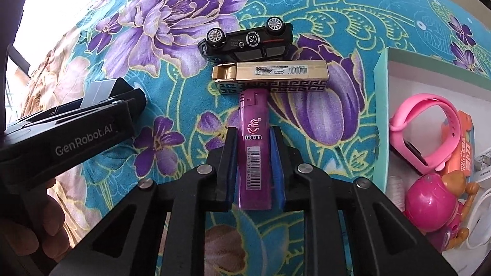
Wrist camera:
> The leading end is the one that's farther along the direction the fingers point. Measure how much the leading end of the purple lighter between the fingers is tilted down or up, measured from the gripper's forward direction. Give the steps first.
Ends: upper <252, 88>; lower <255, 209>
Axis, lower to upper (right, down, forward): x=-0.01, y=-0.97, z=0.24
Fingers: x=0.03, y=-0.52, z=0.86
Result: up by 45°
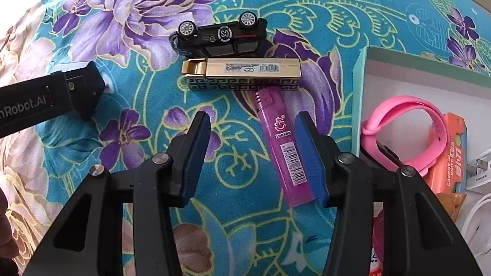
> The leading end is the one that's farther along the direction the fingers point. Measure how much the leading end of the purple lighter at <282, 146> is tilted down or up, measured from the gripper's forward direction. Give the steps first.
Ends: upper <263, 88>; lower <301, 204>
Axis, lower to upper (right, down, forward): x=-0.24, y=-0.93, z=0.29
Fingers: x=0.02, y=-0.57, z=0.82
Result: up by 38°
